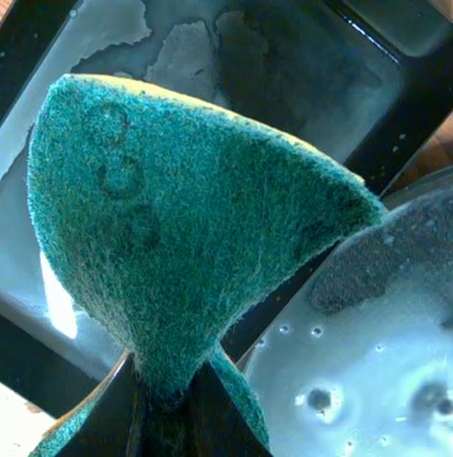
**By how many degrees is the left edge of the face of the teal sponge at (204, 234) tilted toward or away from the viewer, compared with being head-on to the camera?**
toward by 10 degrees

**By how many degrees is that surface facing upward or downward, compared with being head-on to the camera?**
down by 14 degrees

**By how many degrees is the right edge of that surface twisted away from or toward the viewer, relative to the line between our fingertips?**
away by 5 degrees

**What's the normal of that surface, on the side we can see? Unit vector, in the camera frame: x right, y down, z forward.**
(0.22, 0.23, -0.95)

